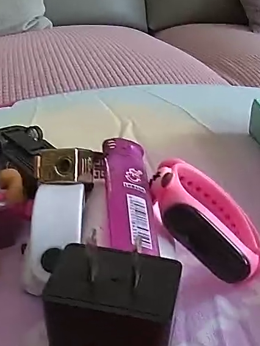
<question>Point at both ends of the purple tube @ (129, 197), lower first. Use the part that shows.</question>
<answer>(133, 258) and (125, 137)</answer>
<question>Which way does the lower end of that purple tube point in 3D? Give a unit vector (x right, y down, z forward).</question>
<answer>x=0.05, y=0.63, z=-0.77</answer>
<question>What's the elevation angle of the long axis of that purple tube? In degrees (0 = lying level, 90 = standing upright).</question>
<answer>8°</answer>
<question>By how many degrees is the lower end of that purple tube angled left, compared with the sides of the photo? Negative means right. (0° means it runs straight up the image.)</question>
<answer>-4</answer>
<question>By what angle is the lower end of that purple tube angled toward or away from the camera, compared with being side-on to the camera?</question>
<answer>toward the camera by 49°</answer>
